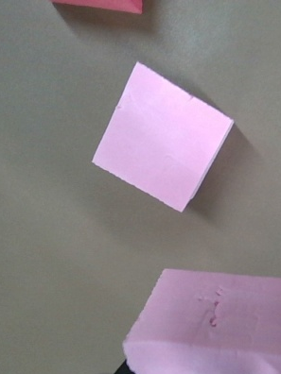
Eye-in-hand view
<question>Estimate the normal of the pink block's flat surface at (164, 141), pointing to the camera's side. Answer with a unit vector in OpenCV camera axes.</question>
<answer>(-0.26, 0.16, -0.95)</answer>
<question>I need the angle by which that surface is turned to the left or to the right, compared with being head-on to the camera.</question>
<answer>12 deg to the left</answer>
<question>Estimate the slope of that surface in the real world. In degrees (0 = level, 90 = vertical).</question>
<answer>0 deg</answer>
